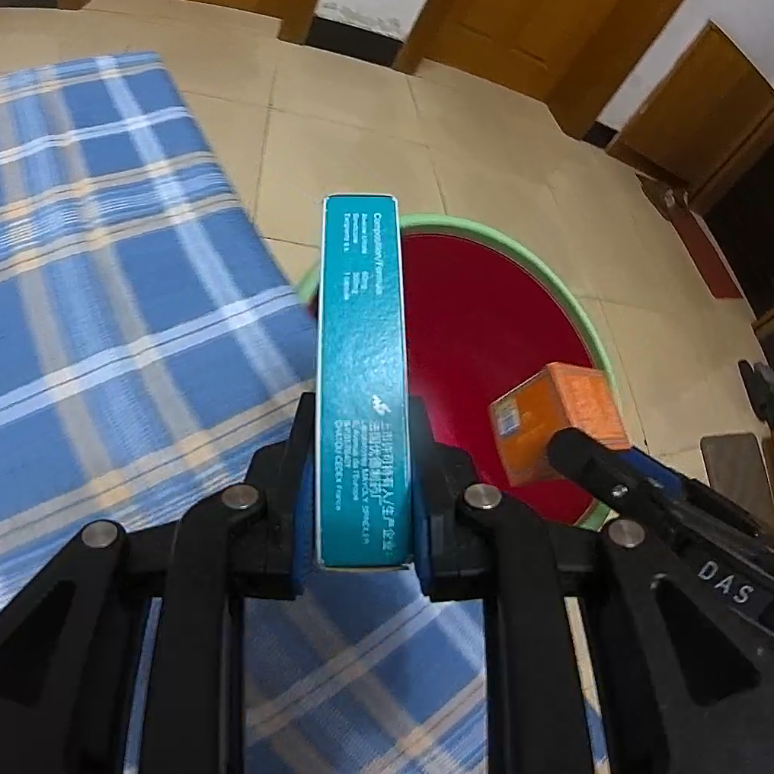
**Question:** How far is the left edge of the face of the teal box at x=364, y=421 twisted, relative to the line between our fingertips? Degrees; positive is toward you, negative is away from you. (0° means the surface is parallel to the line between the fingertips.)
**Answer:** 0

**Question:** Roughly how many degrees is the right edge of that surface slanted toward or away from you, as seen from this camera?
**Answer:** 0 deg

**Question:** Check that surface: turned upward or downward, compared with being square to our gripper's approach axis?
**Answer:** up

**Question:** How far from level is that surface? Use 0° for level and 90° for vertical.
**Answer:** 24 deg

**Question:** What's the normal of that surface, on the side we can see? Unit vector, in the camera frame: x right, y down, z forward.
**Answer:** [0.05, -0.21, -0.98]

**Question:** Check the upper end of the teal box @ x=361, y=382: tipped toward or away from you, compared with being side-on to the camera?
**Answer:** away

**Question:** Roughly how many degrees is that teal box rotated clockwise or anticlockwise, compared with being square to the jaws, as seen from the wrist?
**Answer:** 1 deg clockwise

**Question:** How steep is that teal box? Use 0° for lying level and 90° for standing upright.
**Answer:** 12 deg

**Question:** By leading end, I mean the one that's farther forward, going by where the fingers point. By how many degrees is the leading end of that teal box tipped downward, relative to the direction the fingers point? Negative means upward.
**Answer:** -50

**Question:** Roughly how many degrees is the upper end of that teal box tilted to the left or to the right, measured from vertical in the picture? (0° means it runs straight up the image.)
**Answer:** 1 deg right

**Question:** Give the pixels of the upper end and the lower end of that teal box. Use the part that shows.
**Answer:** x=365, y=194 and x=358, y=569

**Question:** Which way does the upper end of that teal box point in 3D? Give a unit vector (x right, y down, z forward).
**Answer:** [0.00, -0.98, 0.22]

